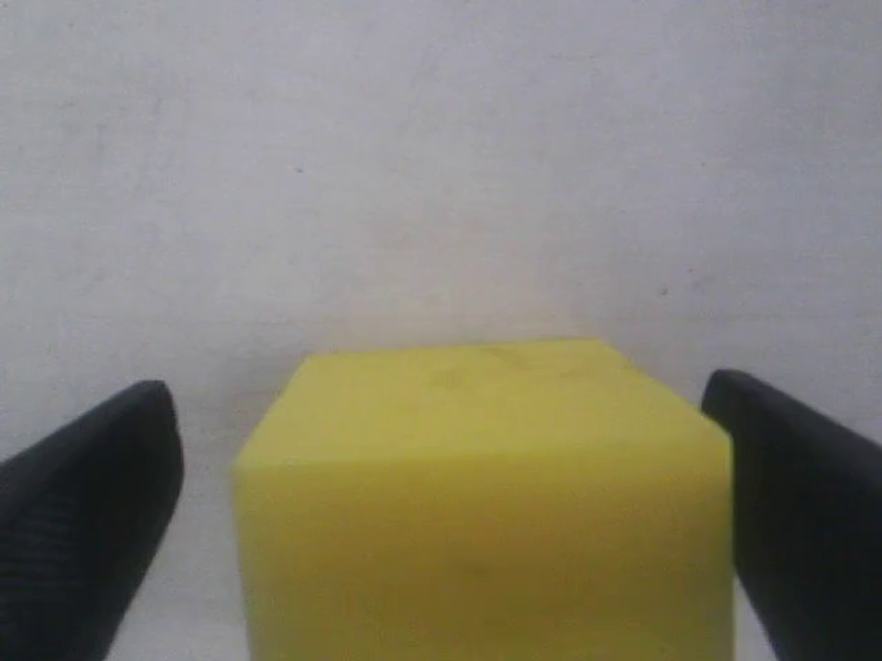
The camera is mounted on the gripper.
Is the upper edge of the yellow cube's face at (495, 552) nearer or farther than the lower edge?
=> Nearer.
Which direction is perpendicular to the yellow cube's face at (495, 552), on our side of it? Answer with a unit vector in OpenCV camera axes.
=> (0.04, 0.12, -0.99)
